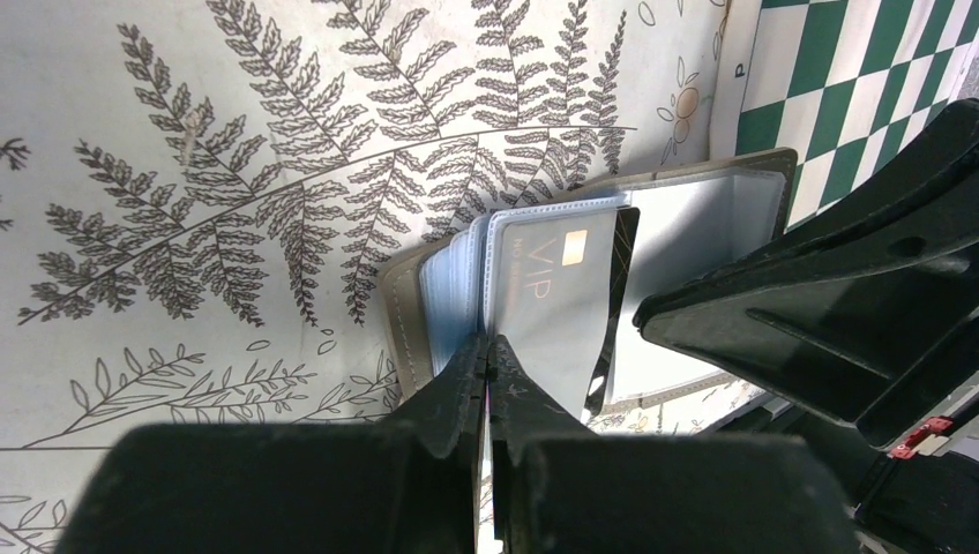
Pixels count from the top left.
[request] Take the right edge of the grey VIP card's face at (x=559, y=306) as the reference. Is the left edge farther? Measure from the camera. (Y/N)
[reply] N
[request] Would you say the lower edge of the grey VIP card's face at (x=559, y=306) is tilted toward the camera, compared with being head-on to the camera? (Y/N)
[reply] N
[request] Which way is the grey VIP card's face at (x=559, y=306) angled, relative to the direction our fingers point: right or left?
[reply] right
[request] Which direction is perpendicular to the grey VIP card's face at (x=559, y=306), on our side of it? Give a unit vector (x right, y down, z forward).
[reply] x=0.50, y=0.35, z=-0.79
